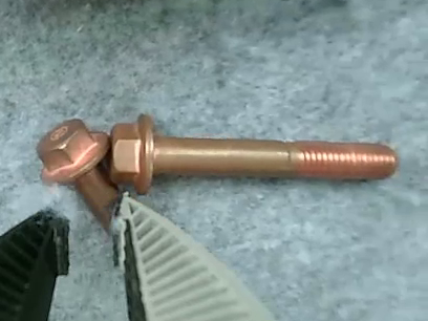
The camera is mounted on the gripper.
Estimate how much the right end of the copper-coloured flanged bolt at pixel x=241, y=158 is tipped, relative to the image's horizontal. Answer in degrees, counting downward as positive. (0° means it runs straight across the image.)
1

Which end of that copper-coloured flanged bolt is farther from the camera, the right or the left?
right

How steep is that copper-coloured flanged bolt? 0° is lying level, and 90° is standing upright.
6°

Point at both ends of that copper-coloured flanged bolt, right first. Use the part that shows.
x=397, y=162 and x=110, y=155

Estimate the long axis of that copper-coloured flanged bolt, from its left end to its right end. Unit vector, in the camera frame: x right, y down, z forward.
[0.94, 0.02, 0.33]

